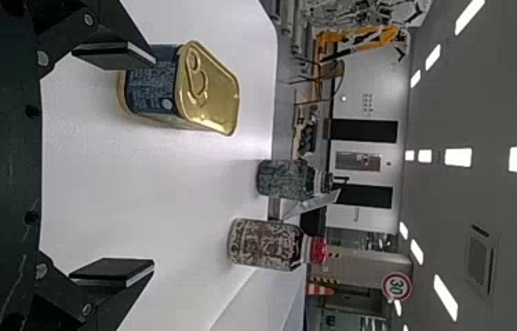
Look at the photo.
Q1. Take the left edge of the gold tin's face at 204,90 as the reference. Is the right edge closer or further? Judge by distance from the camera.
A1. Further

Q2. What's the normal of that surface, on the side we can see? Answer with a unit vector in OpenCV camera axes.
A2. (0.94, 0.07, -0.34)

